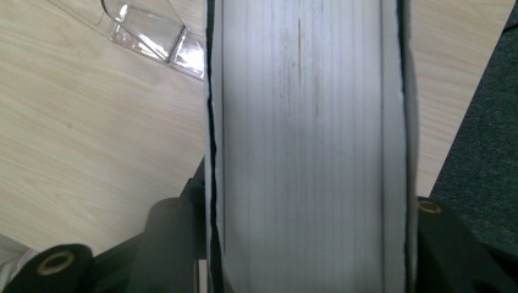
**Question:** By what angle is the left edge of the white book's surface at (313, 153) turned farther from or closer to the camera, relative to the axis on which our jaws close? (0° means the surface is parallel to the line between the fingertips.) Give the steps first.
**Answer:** Normal (right, down, forward): x=-0.11, y=0.03, z=-0.99
Line between the fingertips: x=1.00, y=0.01, z=0.01
Result: 7° farther.

